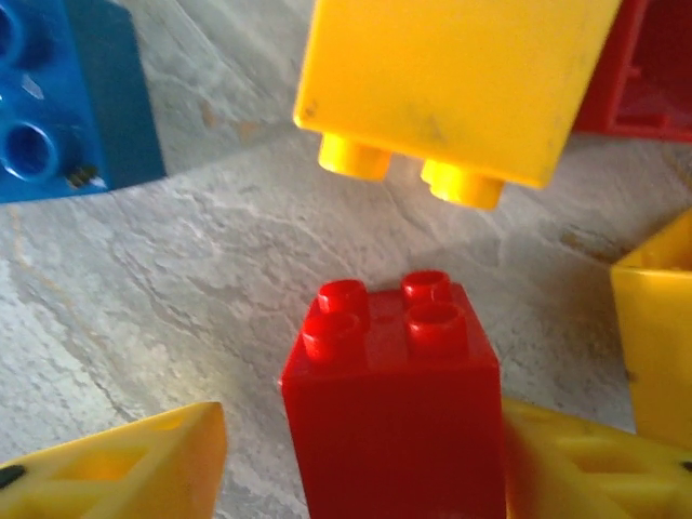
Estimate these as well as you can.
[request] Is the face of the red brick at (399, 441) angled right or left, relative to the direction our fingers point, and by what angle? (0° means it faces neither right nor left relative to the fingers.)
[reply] Left by 3 deg
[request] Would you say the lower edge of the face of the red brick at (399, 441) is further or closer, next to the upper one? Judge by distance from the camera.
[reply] Further
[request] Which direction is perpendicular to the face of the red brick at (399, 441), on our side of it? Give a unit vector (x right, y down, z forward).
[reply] (-0.06, 0.35, -0.93)
